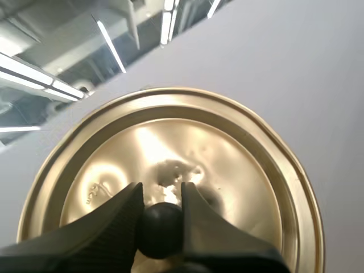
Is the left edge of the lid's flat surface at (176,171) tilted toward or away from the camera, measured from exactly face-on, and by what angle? 6 degrees away from the camera
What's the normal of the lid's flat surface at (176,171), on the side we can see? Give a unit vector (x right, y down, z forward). [-0.08, -0.23, -0.97]
